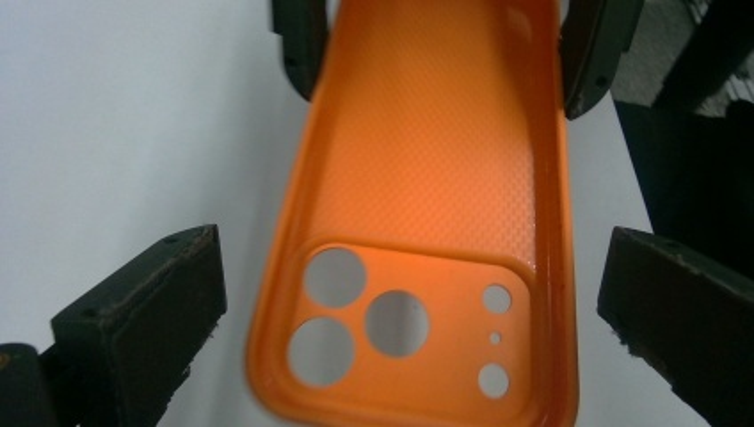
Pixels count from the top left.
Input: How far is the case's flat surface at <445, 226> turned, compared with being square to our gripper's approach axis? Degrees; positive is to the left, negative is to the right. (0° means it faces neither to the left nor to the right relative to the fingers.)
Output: 2
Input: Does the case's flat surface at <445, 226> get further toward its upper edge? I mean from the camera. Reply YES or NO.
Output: YES
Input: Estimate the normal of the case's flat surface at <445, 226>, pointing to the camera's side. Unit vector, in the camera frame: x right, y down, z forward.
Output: (-0.02, -0.41, -0.91)
